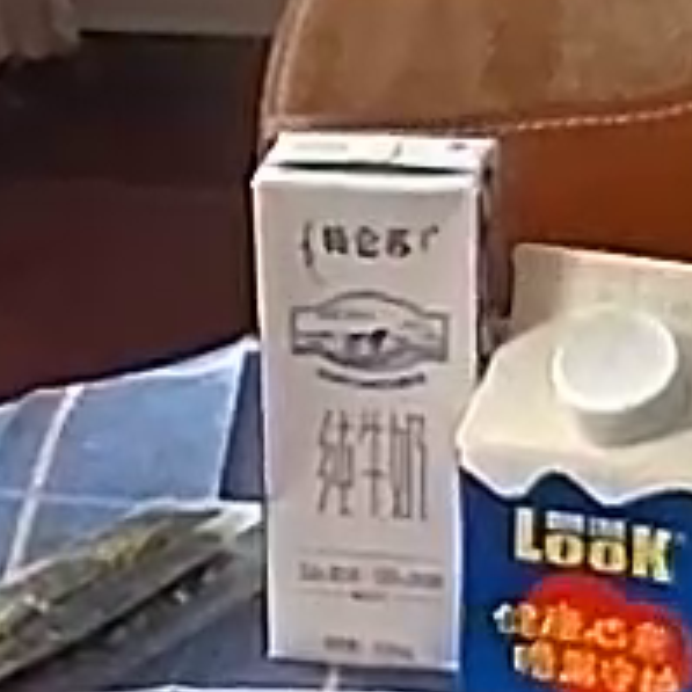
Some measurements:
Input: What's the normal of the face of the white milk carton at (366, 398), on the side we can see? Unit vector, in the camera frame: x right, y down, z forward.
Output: [-0.22, 0.36, -0.91]
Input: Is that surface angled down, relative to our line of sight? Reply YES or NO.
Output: YES
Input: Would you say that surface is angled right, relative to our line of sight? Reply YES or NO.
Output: NO
